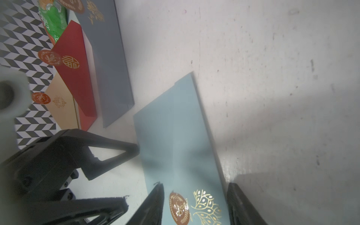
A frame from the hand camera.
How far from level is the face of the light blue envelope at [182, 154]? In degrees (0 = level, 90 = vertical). 0 deg
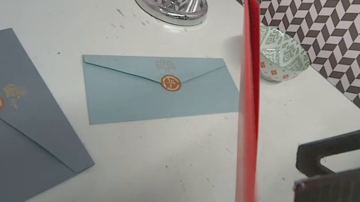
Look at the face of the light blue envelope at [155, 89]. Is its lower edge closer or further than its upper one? closer
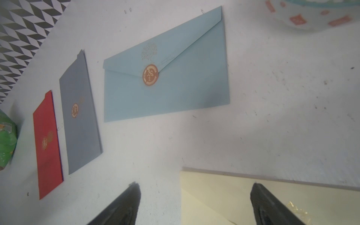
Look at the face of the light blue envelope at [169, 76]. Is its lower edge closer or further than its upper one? closer
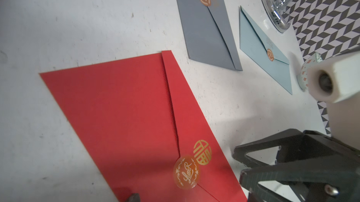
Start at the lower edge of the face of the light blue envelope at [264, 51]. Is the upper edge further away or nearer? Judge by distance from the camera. further away
